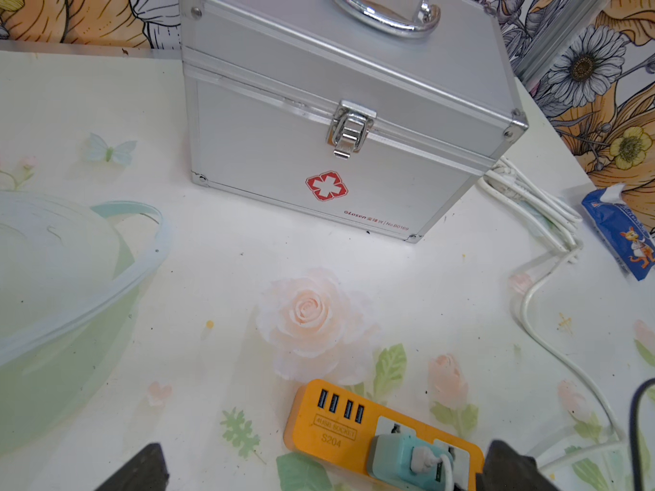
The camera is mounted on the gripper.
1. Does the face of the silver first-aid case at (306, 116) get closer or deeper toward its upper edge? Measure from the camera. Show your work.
Normal (right, down, forward): x=-0.07, y=0.83, z=-0.55
Result: closer
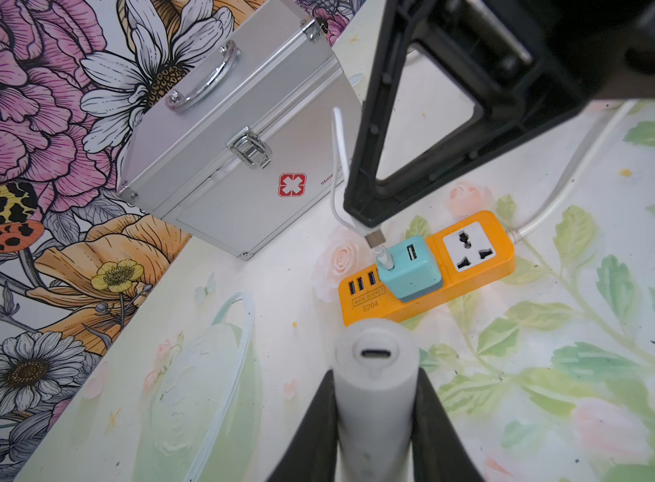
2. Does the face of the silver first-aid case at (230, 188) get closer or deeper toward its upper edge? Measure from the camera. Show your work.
Normal (right, down, forward): x=0.32, y=0.68, z=-0.66
Result: closer
